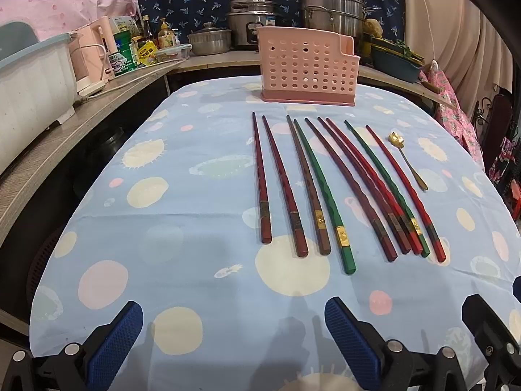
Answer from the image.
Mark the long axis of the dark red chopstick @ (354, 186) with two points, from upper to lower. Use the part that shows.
(305, 118) and (393, 260)
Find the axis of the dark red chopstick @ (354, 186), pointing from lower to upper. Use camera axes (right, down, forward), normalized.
[-0.15, -0.68, 0.72]
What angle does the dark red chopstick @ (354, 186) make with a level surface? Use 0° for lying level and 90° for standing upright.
0 degrees
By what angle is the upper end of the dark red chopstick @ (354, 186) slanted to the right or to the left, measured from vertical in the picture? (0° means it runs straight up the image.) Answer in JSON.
{"direction": "left", "degrees": 32}
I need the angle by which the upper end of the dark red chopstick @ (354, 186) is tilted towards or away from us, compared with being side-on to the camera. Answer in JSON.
{"direction": "away", "degrees": 45}
